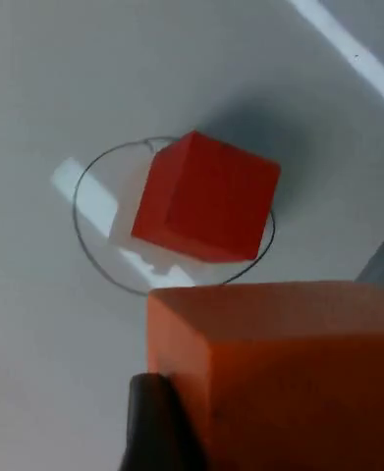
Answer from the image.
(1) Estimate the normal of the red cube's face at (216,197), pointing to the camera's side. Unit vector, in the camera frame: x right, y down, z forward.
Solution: [0.37, -0.07, -0.93]
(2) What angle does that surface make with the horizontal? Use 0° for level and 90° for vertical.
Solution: 3 degrees
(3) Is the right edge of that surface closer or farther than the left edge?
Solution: farther
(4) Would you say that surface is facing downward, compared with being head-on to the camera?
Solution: no
